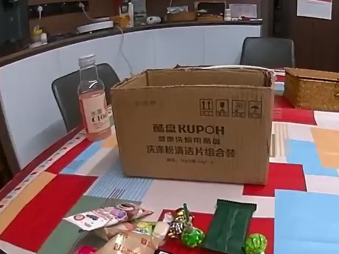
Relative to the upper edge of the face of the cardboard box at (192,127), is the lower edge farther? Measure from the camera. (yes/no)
yes

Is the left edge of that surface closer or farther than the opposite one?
farther

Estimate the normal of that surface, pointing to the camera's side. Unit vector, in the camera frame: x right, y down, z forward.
x=-0.31, y=0.38, z=-0.87

